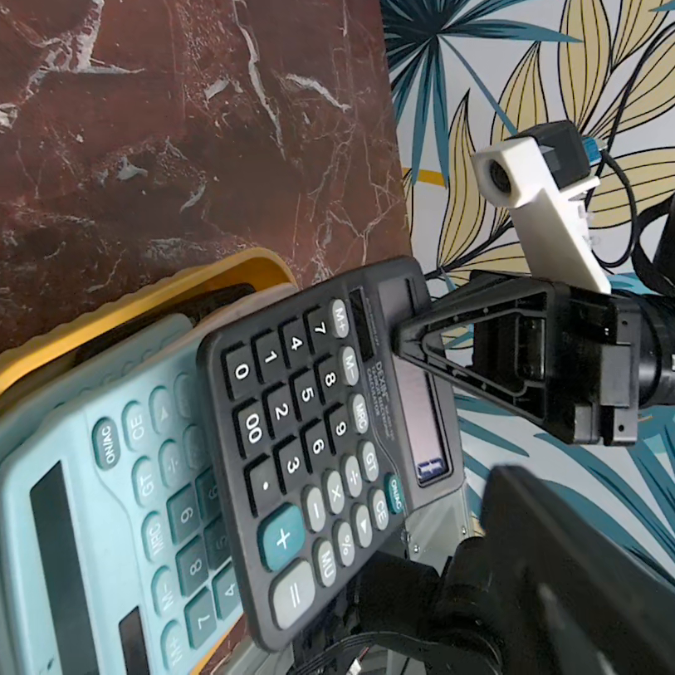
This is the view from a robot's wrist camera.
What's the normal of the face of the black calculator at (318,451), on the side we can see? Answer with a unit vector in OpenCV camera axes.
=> x=0.78, y=0.00, z=-0.63
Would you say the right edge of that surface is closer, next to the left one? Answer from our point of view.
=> No
